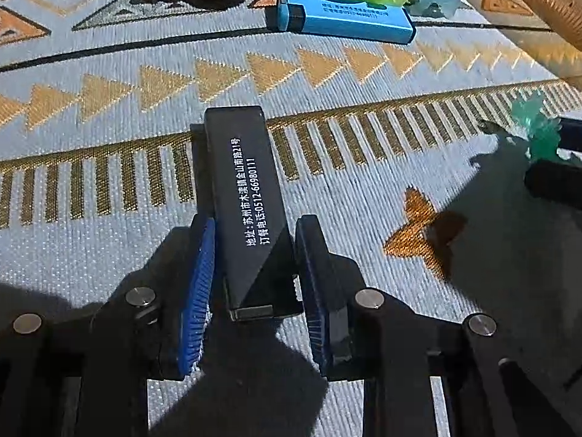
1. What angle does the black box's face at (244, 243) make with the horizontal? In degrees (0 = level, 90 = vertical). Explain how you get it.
Normal (right, down, forward): x=0.13, y=-0.40, z=-0.91
Up: x=0.21, y=-0.37, z=-0.90
Result: 5 deg
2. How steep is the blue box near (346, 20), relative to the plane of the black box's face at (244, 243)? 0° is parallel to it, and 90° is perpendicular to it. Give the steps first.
Ends: right (416, 30); left (275, 13)
Axis, left to right (right, down, forward): x=0.98, y=0.01, z=0.20
Other normal: x=0.13, y=-0.40, z=-0.91
Result: 3 deg
